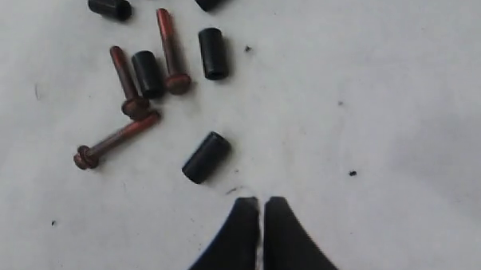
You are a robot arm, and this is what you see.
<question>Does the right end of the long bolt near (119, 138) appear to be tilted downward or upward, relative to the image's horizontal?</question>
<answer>Up</answer>
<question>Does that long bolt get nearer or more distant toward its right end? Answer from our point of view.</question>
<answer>Nearer</answer>
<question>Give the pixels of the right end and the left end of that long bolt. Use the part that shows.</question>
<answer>(159, 114) and (75, 164)</answer>
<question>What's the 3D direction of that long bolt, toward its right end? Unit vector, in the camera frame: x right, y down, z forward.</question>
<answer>[0.85, -0.49, -0.18]</answer>
